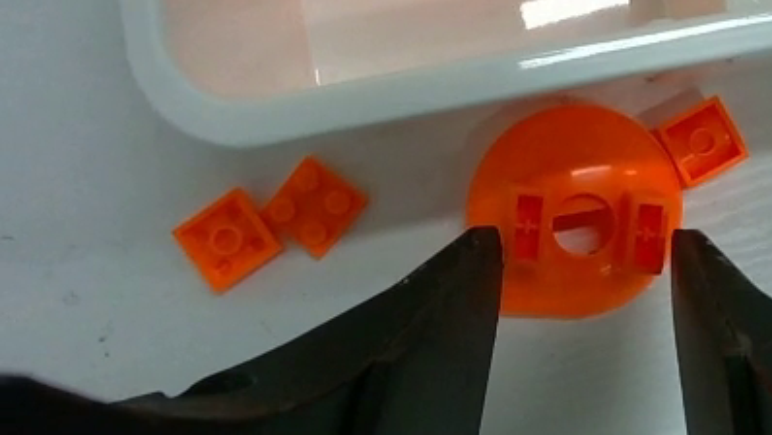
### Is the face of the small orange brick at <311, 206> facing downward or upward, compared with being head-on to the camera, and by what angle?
upward by 1 degree

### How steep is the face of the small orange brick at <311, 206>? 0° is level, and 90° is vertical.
2 degrees

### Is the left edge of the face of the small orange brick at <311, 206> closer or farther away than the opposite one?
farther away

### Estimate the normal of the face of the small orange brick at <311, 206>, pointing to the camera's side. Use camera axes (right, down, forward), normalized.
x=-0.13, y=-0.01, z=-0.99

